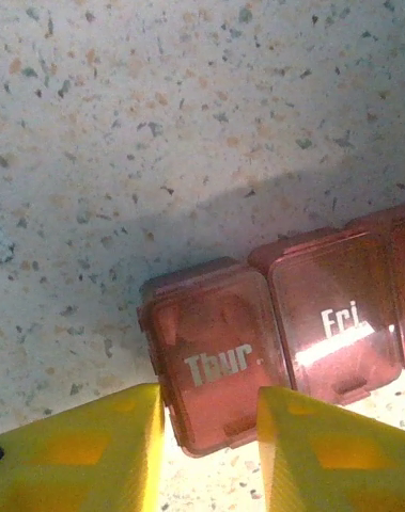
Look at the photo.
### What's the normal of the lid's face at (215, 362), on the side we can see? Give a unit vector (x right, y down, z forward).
[0.19, 0.14, -0.97]

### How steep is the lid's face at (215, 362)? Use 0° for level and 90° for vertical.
1 degree

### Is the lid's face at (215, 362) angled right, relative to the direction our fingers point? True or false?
True

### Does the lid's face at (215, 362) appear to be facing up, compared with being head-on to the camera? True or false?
False

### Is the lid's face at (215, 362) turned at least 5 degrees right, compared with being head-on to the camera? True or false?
True

